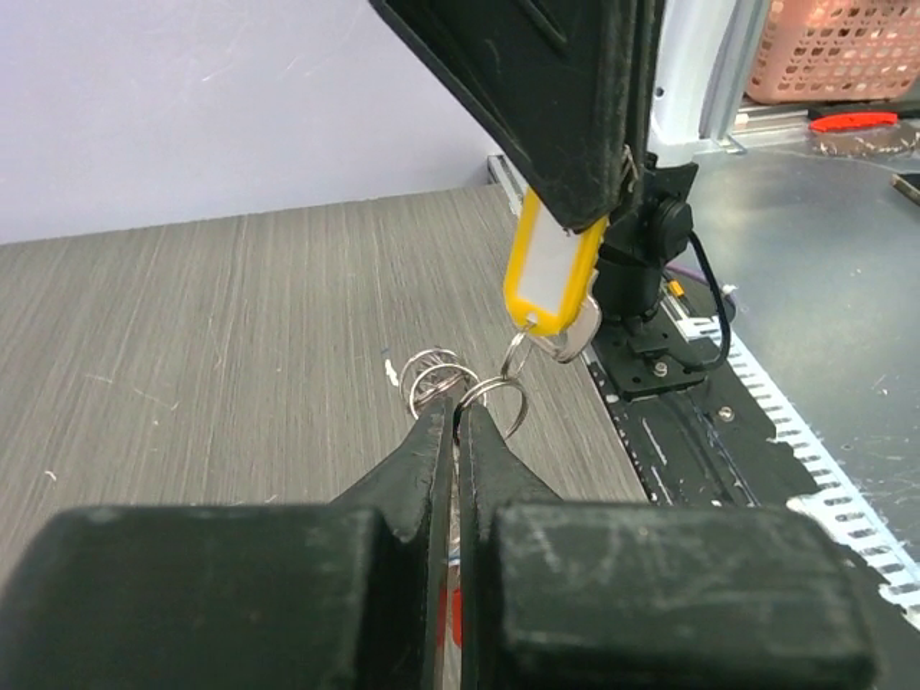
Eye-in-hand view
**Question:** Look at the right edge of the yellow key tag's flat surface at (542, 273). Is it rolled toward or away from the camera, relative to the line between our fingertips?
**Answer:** toward the camera

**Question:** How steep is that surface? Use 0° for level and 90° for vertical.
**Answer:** 72°

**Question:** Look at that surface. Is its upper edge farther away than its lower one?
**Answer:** no

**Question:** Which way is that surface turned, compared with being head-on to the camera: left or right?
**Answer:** left

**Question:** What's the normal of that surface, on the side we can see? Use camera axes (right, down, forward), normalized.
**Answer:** [-0.67, 0.27, -0.69]

